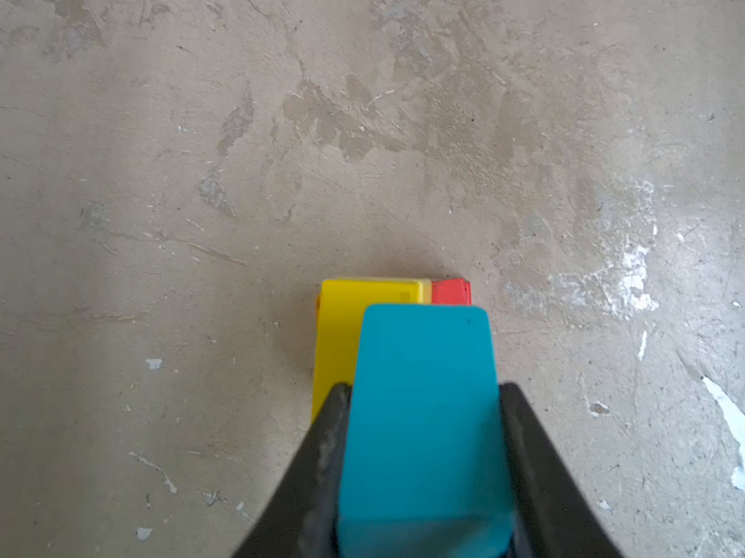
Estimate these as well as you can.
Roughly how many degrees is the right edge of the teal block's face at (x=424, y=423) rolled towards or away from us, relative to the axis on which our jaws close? Away by 3°
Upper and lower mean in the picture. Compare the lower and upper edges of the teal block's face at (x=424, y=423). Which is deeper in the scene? Upper
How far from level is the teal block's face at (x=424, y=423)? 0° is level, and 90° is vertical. 41°
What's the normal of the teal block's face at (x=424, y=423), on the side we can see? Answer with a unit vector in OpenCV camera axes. (-0.02, -0.64, -0.77)
